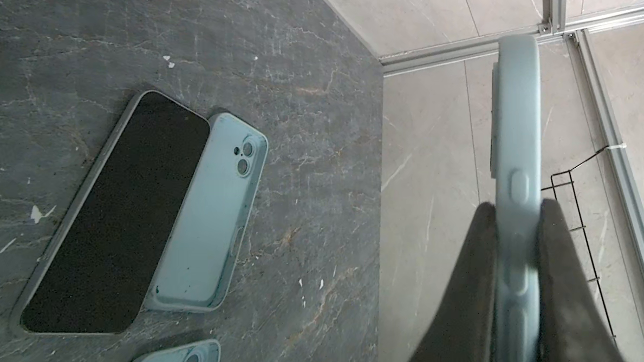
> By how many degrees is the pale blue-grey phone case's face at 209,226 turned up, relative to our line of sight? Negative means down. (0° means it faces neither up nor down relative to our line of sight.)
4
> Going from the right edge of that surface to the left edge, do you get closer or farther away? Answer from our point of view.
Closer
